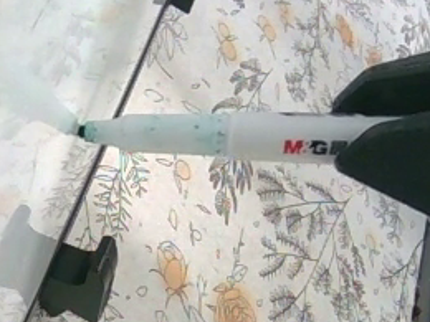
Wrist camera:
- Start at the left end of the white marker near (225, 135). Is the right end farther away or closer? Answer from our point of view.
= closer
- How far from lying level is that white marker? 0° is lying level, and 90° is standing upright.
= 55 degrees
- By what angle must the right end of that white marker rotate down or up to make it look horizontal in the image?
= turn it up by 1 degree
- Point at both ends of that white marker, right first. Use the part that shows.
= (388, 140) and (80, 132)
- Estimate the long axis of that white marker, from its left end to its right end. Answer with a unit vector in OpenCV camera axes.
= x=0.99, y=0.06, z=-0.15
